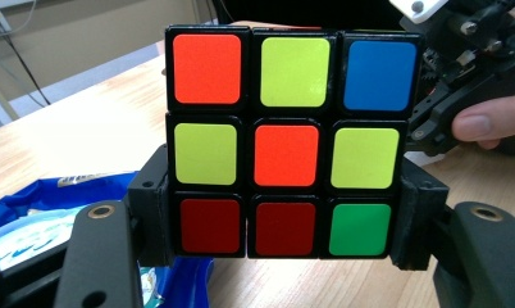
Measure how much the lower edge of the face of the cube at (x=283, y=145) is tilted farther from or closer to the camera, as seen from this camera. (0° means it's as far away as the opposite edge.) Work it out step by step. Normal (right, down, forward): [0.01, 0.27, -0.96]
Result: 14 degrees farther from the camera
